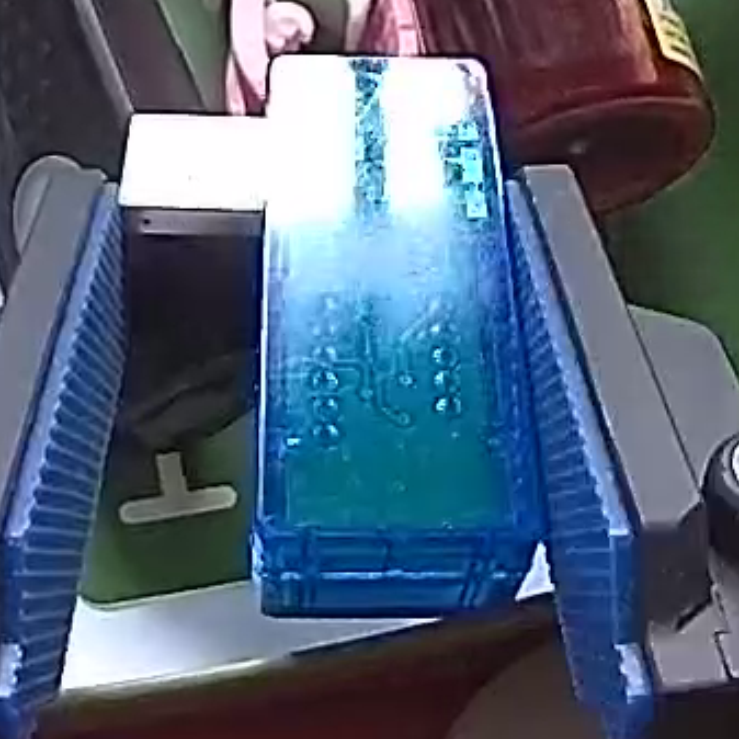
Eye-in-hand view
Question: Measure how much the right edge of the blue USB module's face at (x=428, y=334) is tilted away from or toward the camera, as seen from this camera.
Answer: away from the camera by 7°

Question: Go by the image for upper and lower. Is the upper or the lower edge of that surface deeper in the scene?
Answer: the upper edge

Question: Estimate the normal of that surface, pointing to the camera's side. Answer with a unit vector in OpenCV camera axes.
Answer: [0.07, -0.46, -0.89]

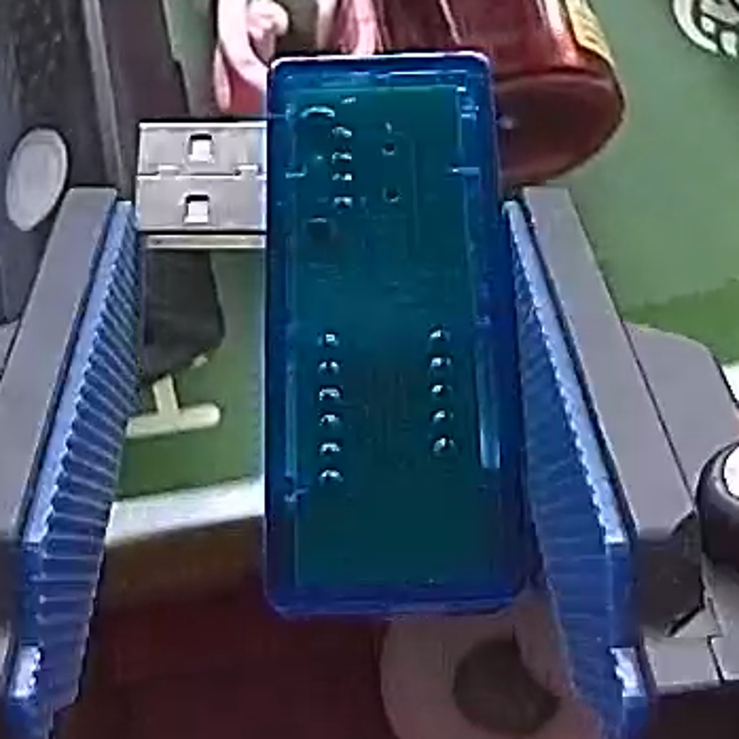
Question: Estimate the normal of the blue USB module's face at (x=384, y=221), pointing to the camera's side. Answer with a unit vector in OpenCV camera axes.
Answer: [0.01, -0.32, -0.95]

